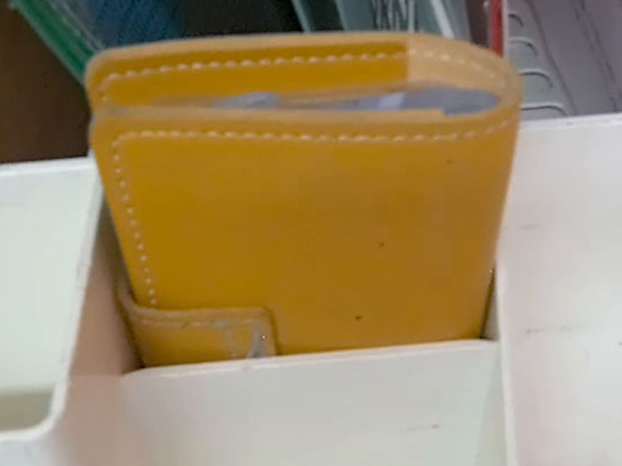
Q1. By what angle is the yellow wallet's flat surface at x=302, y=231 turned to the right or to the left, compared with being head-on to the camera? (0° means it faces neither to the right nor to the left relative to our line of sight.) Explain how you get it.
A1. Normal (right, down, forward): (-0.04, 0.61, -0.79)
Result: 4 degrees left

